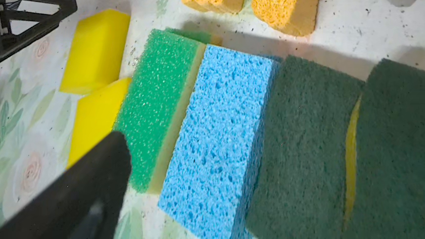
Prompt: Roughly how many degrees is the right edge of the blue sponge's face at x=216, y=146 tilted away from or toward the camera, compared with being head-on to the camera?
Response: Toward by 43°.

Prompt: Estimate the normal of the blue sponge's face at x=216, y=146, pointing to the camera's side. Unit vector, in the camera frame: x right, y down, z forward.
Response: [-0.69, -0.09, -0.72]

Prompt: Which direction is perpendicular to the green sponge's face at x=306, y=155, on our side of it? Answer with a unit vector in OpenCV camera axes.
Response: [-0.66, -0.08, -0.75]

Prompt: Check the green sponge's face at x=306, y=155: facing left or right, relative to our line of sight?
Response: Left.

